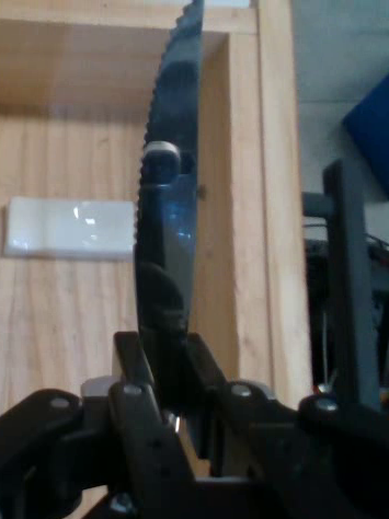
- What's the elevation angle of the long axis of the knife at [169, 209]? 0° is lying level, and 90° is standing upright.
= 13°.
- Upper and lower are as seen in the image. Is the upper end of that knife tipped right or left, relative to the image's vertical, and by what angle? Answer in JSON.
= {"direction": "right", "degrees": 3}
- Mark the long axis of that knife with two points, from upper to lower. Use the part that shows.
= [182, 0] and [157, 405]
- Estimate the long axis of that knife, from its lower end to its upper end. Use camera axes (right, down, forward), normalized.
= (0.06, -1.00, 0.05)
